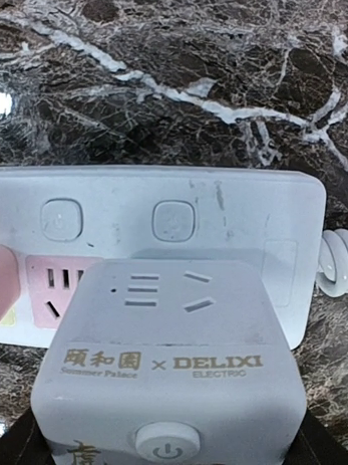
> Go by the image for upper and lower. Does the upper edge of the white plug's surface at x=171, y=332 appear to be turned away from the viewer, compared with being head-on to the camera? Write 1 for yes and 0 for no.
1
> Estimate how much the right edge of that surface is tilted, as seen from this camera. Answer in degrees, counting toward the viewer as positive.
-3
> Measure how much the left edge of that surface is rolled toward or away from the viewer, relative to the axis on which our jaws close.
toward the viewer by 2 deg
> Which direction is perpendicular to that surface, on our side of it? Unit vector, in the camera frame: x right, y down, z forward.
x=0.03, y=-0.94, z=-0.33
